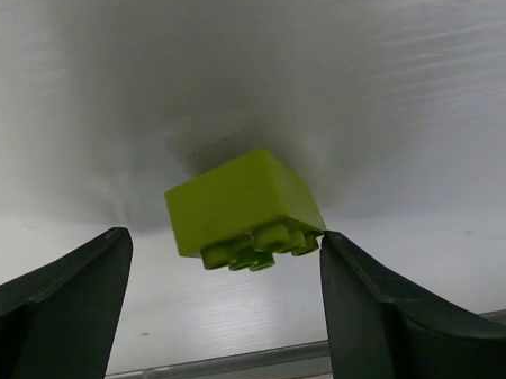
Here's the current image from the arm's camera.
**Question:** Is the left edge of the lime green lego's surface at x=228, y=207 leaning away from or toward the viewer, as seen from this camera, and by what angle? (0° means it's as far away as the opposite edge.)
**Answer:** away by 25°

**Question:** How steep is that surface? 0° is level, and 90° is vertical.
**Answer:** 65°

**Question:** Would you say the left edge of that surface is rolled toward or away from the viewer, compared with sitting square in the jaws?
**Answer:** away

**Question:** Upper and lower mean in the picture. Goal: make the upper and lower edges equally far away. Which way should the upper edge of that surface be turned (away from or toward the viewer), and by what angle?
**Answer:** turn it toward the viewer by 10°

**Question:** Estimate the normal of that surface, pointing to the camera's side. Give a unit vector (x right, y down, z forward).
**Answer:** (-0.37, -0.19, -0.91)

